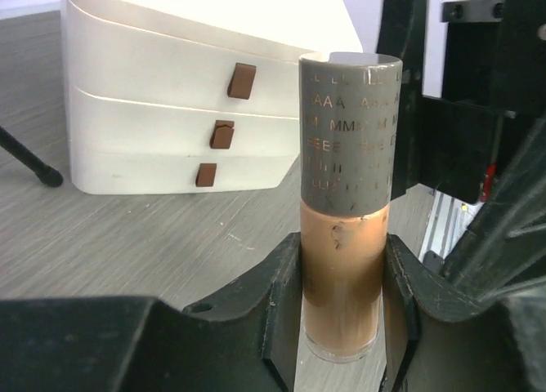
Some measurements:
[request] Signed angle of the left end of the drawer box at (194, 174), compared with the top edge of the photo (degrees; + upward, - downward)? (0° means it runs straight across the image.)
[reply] -1
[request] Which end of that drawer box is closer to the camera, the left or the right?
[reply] left
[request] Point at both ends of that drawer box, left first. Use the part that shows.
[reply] (71, 177) and (294, 172)
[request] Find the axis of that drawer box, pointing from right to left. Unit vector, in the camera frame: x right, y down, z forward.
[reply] x=-0.89, y=0.06, z=-0.45
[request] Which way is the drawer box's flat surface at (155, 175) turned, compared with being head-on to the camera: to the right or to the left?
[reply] right
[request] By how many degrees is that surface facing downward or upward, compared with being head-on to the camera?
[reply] 53 degrees down
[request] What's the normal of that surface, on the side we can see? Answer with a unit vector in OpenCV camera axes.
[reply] x=0.28, y=0.82, z=-0.49
